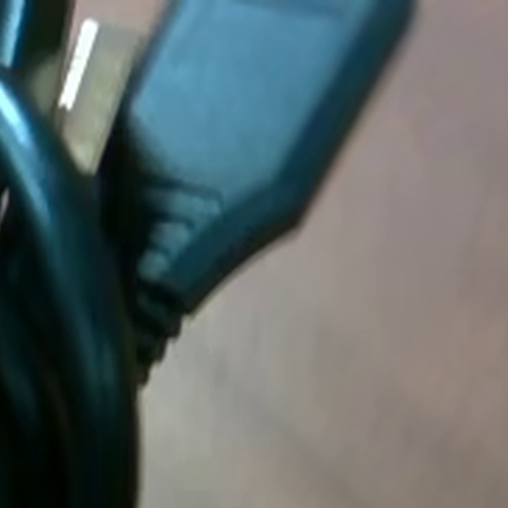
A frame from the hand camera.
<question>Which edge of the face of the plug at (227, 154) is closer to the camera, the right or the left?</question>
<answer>right</answer>
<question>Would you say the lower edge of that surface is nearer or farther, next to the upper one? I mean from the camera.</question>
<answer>nearer</answer>
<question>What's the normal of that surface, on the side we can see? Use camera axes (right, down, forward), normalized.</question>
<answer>(-0.12, -0.13, -0.98)</answer>
